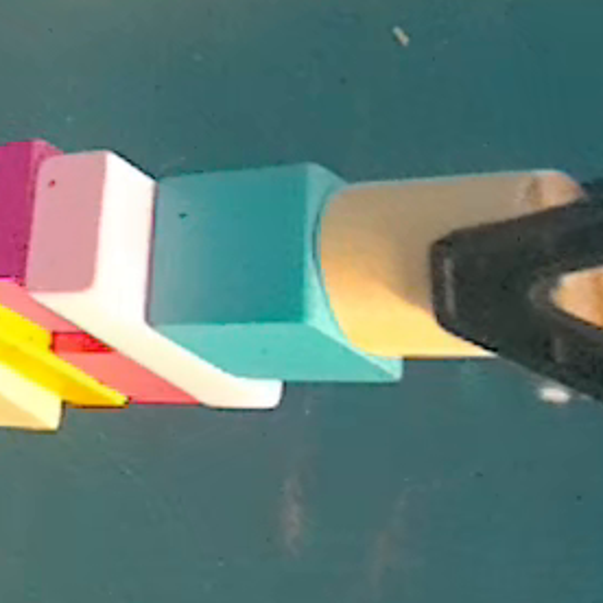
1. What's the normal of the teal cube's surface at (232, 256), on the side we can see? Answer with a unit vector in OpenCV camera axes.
x=-0.40, y=-0.36, z=-0.84
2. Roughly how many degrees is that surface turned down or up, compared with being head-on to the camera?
24° up
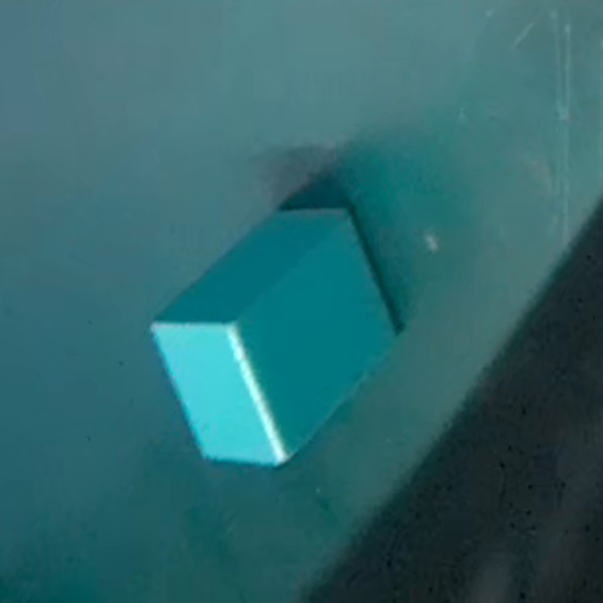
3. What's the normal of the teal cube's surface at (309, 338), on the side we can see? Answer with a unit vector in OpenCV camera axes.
x=0.51, y=0.11, z=-0.86
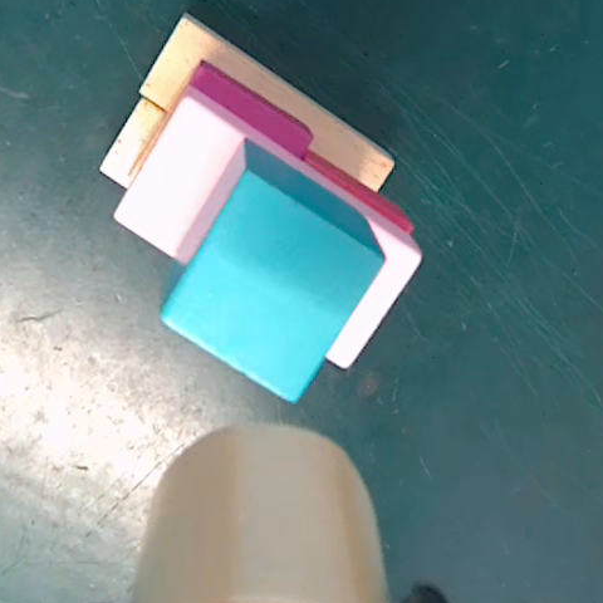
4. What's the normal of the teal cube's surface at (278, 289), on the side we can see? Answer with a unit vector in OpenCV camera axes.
x=0.11, y=0.35, z=-0.93
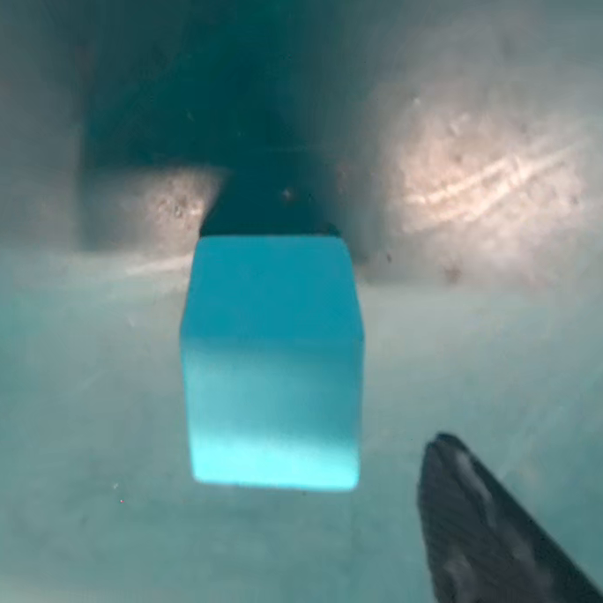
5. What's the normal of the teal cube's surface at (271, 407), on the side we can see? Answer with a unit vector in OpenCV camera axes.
x=0.04, y=0.54, z=-0.84
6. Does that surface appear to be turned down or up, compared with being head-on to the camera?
down
